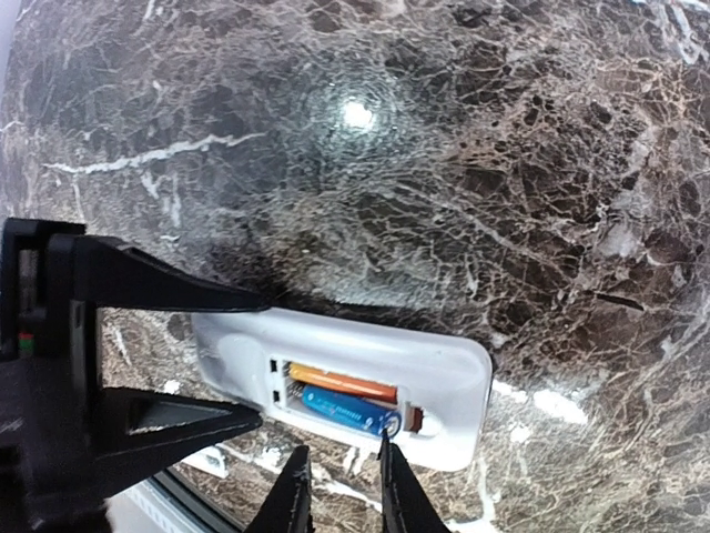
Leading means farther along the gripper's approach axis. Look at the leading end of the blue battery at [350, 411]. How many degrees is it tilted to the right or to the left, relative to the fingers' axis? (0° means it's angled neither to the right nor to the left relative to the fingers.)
to the left by 57 degrees
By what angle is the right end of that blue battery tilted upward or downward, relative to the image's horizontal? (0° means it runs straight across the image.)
downward by 20 degrees
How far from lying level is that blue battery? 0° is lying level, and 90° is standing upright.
7 degrees
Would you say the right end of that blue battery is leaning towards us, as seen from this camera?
yes
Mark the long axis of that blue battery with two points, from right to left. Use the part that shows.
[400, 428] and [301, 393]
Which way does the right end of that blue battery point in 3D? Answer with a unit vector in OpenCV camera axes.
x=0.85, y=0.12, z=-0.52
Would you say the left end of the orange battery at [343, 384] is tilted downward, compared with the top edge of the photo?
no
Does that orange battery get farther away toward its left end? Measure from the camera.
yes
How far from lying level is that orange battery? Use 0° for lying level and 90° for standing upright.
2 degrees
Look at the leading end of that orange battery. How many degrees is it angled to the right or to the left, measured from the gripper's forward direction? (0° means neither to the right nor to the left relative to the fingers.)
to the left by 62 degrees
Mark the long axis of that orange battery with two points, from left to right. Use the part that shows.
[288, 370] and [398, 396]
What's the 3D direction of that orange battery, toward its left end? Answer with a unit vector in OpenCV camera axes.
x=-0.88, y=-0.06, z=0.47
